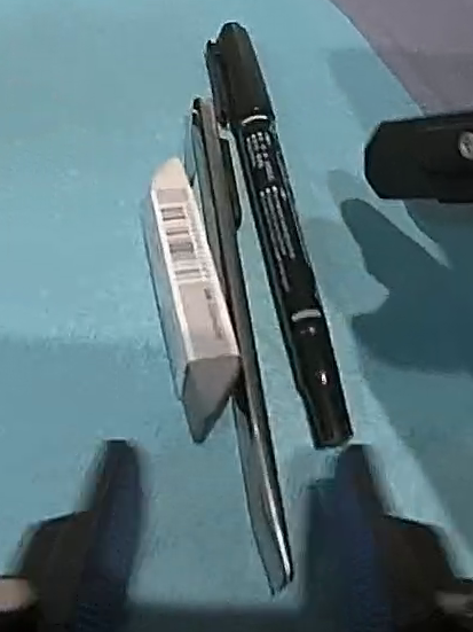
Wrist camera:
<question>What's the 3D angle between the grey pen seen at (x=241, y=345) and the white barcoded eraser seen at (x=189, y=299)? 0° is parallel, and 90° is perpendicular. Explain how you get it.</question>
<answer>Ends: upper (x=204, y=97); lower (x=280, y=592)
Axis, lower to upper (right, down, forward): (-0.13, -0.87, 0.48)
Other ends: upper (x=163, y=160); lower (x=216, y=438)
Other axis, lower to upper: (-0.19, -0.85, 0.48)
Result: 4 degrees</answer>
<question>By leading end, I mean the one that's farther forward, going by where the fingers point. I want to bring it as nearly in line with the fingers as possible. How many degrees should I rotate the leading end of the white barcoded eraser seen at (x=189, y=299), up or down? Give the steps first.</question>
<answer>Ends: upper (x=163, y=160); lower (x=216, y=438)
Axis, lower to upper (right, down, forward): (-0.19, -0.85, 0.48)
Fingers: (0.00, -0.30, 0.95)
Result: Turn it 43 degrees down</answer>
